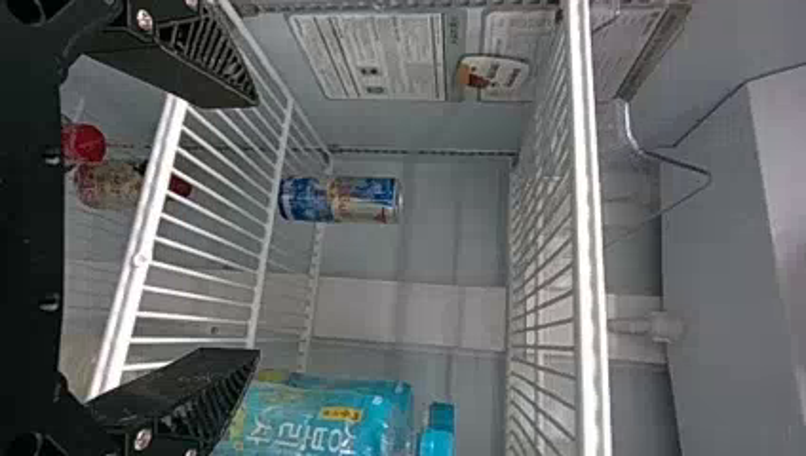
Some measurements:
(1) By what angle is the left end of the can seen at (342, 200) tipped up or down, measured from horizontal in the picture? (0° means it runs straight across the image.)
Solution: Up by 1°
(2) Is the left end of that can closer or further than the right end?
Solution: Further
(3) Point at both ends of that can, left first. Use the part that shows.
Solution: (280, 199) and (402, 202)
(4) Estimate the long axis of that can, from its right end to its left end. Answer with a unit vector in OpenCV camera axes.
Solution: (-0.99, -0.03, 0.13)
